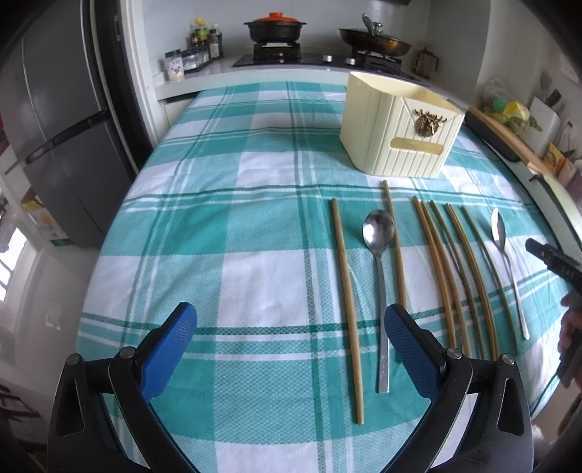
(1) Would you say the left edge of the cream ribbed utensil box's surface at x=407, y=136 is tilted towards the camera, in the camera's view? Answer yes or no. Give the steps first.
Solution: Normal (right, down, forward): (0.09, 0.80, -0.59)
Result: yes
